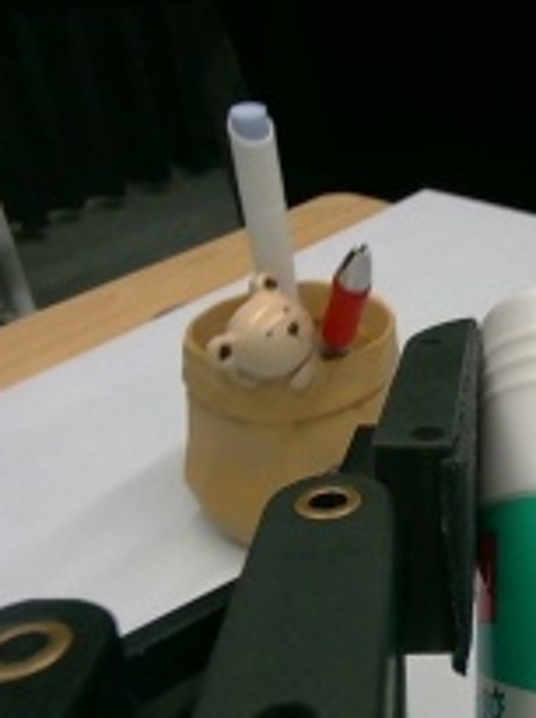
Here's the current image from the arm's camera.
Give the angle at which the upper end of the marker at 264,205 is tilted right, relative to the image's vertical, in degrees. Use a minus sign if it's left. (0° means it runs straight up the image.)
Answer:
-10
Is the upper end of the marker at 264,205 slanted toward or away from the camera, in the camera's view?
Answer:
toward
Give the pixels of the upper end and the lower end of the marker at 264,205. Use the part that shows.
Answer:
246,102 and 282,301
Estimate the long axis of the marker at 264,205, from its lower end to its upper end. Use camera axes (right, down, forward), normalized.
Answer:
(-0.16, -0.82, -0.55)
